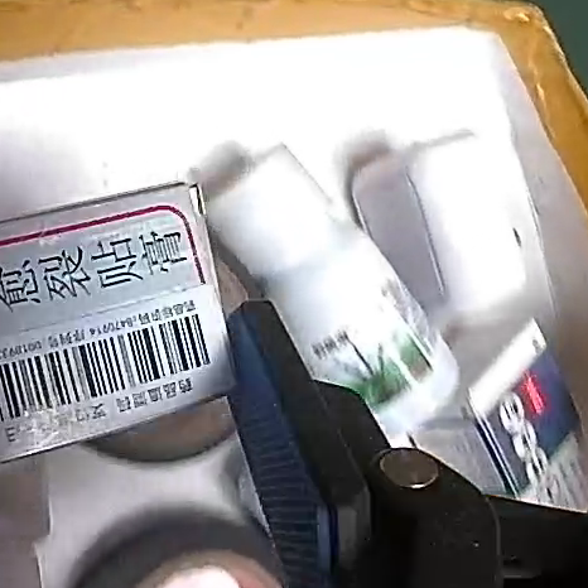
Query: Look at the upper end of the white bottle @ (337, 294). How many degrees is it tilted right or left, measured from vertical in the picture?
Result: left by 39 deg
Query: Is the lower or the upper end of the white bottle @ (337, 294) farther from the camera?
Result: lower
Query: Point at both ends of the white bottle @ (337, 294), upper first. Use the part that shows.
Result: (235, 173) and (436, 417)
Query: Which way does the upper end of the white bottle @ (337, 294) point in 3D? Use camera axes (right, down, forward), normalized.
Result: [-0.64, -0.76, -0.13]
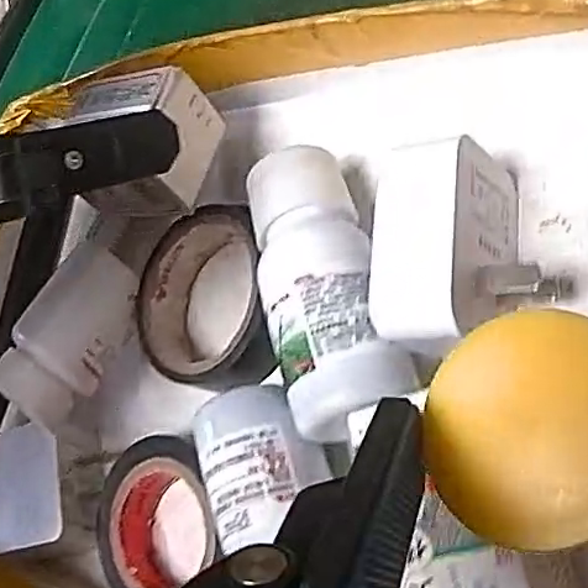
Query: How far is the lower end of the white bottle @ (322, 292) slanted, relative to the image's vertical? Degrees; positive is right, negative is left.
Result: 13
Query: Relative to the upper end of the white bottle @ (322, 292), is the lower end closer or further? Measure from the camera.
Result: closer
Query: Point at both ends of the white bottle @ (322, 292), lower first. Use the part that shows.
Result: (358, 436) and (291, 147)
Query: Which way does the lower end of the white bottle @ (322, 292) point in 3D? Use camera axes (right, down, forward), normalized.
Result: [0.17, 0.84, -0.51]
